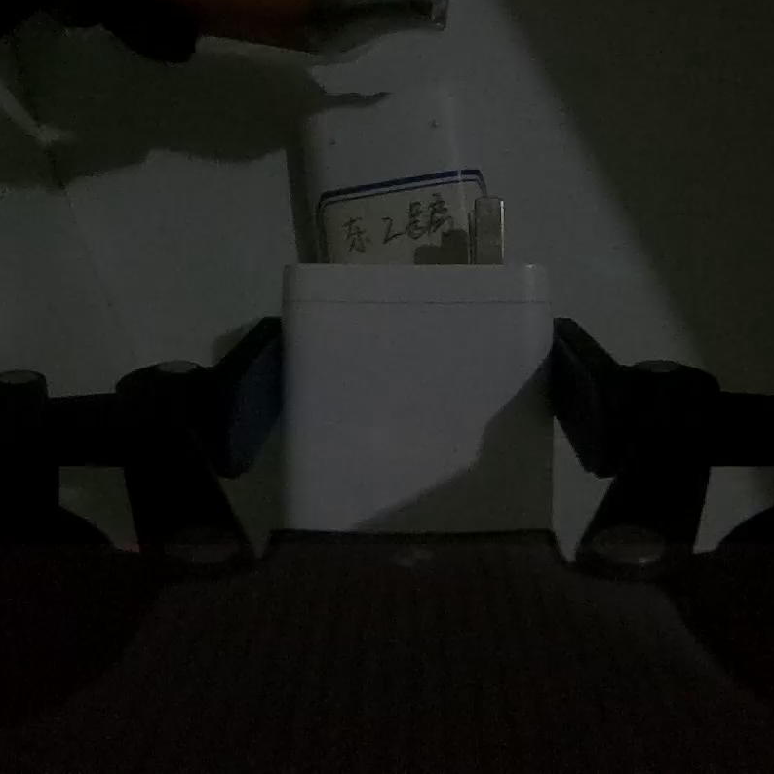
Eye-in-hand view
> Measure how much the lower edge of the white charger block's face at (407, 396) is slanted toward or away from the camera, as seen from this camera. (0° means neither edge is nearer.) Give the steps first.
Normal (right, down, forward): x=-0.01, y=0.14, z=-0.99
Result: 9 degrees away
